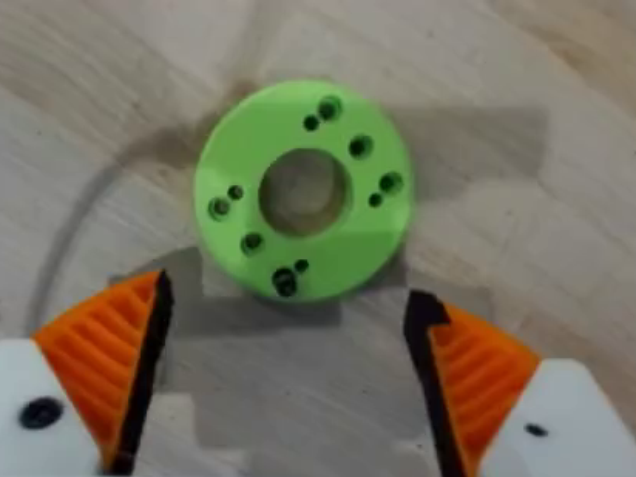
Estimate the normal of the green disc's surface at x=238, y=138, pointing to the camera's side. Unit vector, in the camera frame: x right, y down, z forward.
x=0.12, y=0.15, z=-0.98
